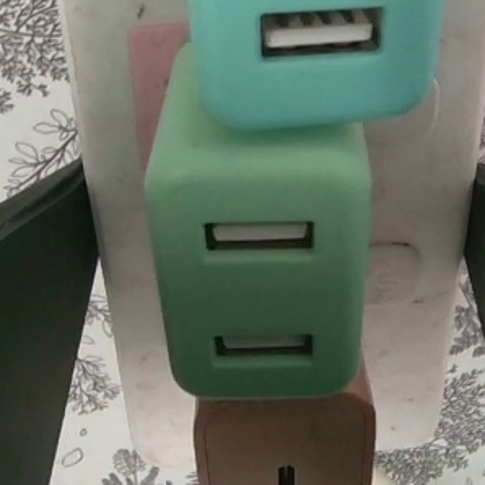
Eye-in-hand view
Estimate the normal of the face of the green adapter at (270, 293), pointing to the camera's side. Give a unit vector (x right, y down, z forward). x=-0.04, y=0.66, z=-0.75
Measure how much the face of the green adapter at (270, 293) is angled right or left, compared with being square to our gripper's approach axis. right by 1 degree
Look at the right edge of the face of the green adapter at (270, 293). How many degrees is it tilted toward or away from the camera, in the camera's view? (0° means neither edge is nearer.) 0 degrees
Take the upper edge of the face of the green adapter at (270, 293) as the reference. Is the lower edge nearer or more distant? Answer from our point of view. more distant
